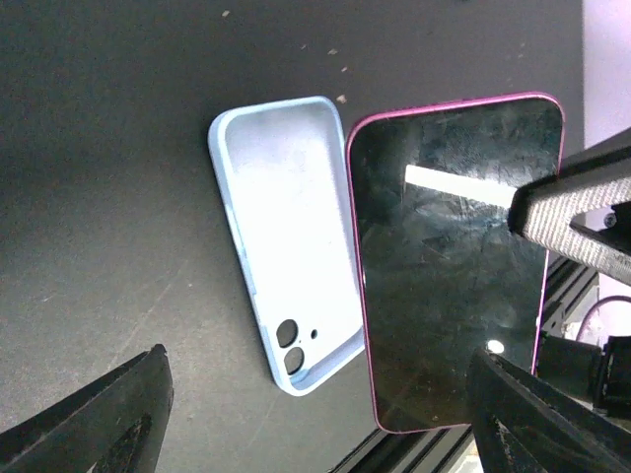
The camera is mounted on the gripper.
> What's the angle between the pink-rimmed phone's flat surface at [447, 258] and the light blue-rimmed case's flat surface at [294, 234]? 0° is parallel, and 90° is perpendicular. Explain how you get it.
Normal (right, down, forward): [0.03, 0.39, -0.92]
Other normal: [0.66, 0.06, -0.75]
Result: 43 deg
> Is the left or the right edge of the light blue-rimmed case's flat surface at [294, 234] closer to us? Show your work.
Normal (right, down, forward): [0.66, 0.06, -0.75]
Result: left
